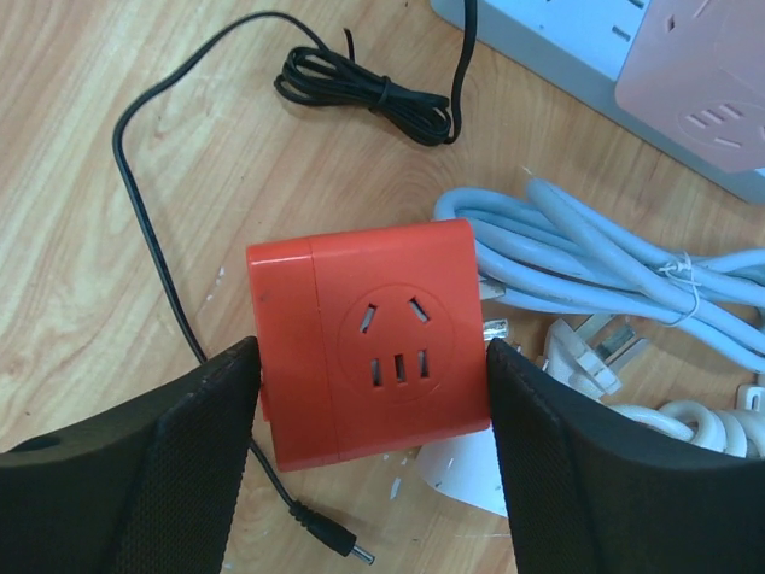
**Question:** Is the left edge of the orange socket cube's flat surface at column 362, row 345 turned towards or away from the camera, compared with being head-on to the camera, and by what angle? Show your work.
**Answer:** Normal (right, down, forward): [0.15, 0.12, -0.98]
Result: 7° towards

